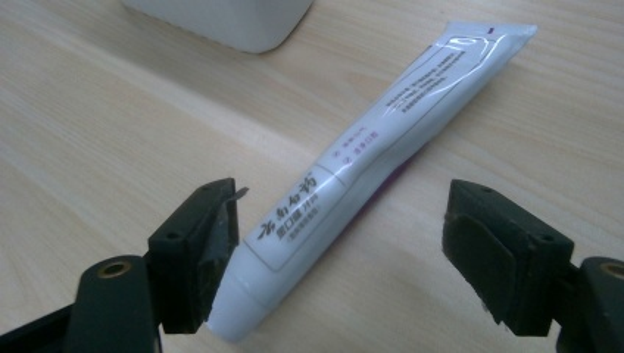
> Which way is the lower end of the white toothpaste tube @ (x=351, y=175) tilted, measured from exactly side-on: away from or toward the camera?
Toward
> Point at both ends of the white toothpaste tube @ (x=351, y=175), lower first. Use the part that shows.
(x=208, y=326) and (x=509, y=6)
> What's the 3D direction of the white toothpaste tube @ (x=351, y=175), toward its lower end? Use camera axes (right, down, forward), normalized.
x=-0.68, y=0.71, z=-0.16
